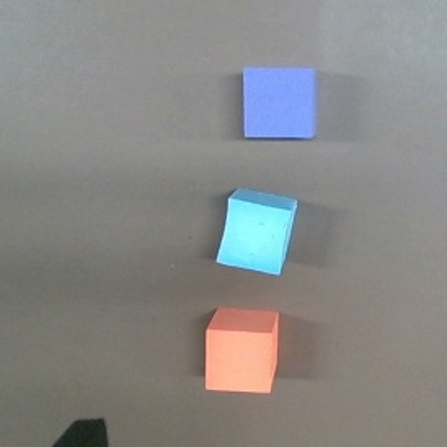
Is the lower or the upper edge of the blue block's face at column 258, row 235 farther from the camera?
The lower edge.

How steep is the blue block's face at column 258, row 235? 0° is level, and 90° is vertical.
4°.

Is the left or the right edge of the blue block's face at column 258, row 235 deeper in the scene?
The left edge.

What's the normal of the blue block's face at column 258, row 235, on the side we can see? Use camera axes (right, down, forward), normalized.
x=-0.24, y=0.15, z=-0.96

